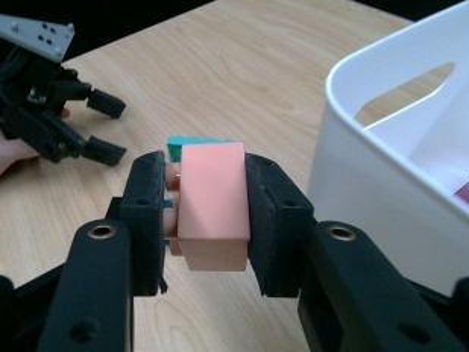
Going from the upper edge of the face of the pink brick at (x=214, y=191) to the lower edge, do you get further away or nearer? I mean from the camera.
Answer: nearer
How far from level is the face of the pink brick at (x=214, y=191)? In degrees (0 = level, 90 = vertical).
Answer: 11 degrees
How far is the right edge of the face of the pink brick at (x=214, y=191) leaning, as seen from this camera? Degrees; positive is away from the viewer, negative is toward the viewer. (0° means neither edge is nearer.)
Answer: 0
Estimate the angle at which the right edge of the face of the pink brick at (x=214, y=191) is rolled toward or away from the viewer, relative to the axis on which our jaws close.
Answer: 6 degrees toward the viewer
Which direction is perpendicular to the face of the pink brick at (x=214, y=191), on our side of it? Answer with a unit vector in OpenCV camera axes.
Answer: (0.05, -0.49, -0.87)
